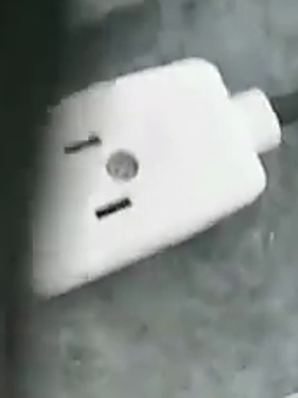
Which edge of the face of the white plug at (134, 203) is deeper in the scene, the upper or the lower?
Upper.
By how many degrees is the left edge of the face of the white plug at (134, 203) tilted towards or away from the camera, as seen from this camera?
Towards by 1 degree.
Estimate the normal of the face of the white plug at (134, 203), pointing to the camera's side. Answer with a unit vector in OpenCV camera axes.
[0.04, -0.20, -0.98]
